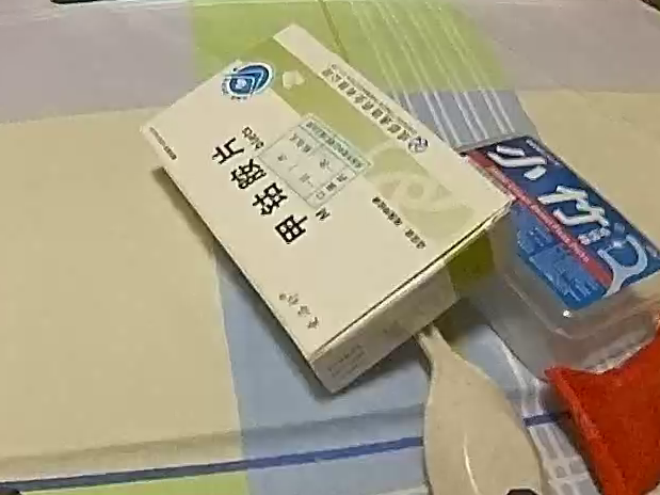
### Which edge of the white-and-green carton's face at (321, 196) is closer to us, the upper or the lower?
The lower edge

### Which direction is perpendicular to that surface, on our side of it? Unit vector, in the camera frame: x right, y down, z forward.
(-0.28, -0.53, -0.80)

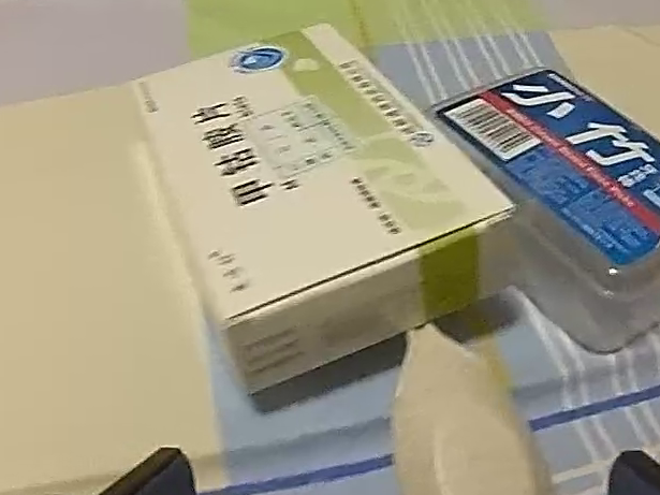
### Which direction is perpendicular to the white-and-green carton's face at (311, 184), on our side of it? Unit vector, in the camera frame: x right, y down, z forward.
(-0.23, -0.63, -0.74)

